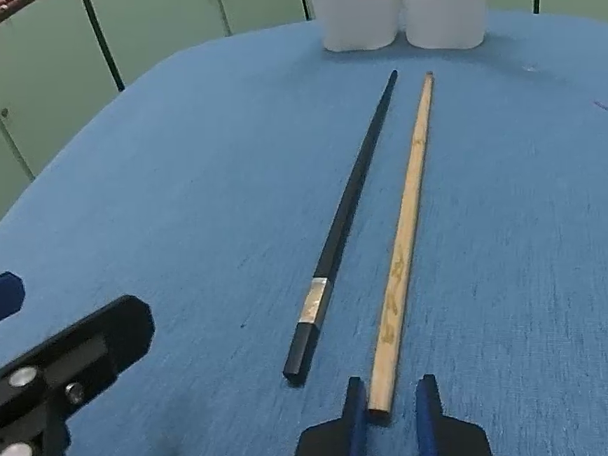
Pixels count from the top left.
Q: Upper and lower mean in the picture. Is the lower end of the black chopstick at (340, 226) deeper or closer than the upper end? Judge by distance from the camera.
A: Closer.
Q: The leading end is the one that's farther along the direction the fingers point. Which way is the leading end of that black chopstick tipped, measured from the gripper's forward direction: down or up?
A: Up.
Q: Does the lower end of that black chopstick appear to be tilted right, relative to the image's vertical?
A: No.
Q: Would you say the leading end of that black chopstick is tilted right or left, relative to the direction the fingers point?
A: Right.
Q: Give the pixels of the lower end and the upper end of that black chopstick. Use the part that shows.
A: (291, 384) and (395, 70)
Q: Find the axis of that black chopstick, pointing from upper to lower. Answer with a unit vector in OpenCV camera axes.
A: (-0.28, 0.67, -0.69)
